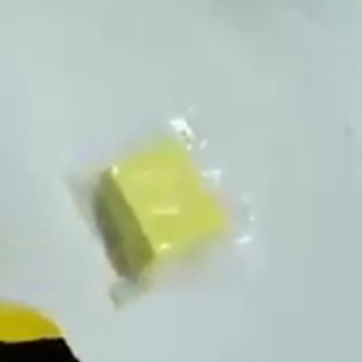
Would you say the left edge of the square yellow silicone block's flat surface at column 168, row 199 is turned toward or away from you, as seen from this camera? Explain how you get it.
Normal (right, down, forward): (0.33, -0.52, -0.79)
Result: Toward me
